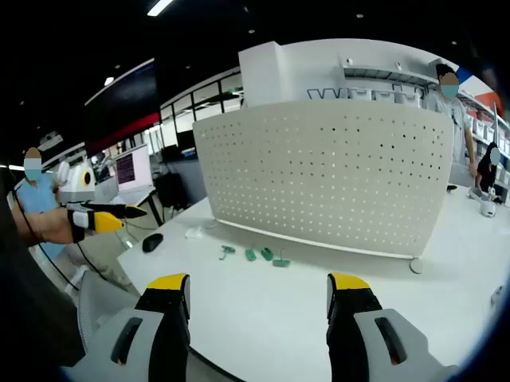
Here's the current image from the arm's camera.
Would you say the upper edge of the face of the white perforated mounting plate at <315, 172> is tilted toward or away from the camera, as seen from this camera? toward the camera
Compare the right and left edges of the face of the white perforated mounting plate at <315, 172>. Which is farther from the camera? the left edge
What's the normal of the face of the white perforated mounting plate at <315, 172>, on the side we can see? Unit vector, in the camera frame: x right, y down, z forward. [-0.51, 0.40, -0.76]
